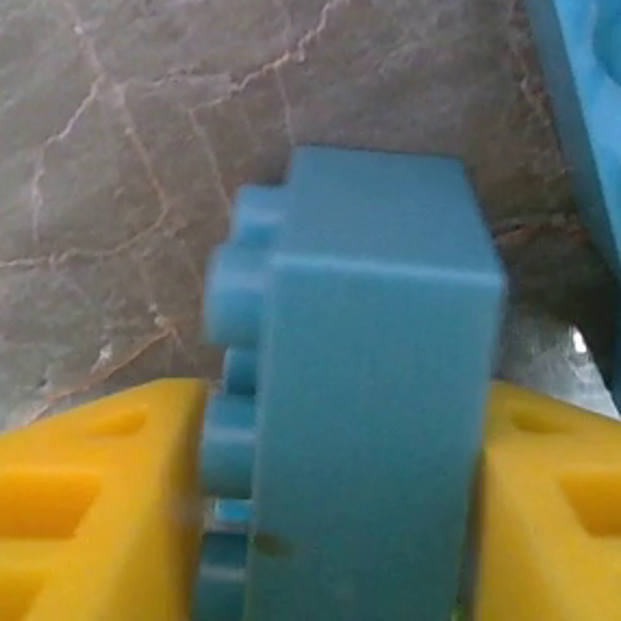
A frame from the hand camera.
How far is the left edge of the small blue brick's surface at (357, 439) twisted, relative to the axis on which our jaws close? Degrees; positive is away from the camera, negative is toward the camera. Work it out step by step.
Normal (right, down, forward): x=-0.07, y=0.43, z=-0.90
Line between the fingertips: x=1.00, y=-0.01, z=-0.03
Result: 2

